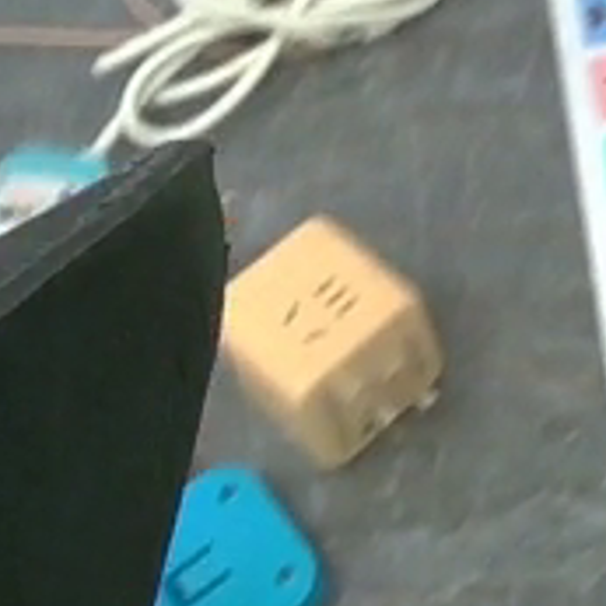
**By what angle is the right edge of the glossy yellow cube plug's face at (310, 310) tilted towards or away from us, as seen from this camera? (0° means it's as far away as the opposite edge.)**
Towards us by 18 degrees

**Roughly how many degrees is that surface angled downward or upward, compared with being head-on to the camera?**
Upward by 33 degrees

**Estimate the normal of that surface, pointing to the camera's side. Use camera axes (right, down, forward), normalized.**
[-0.27, -0.53, -0.80]

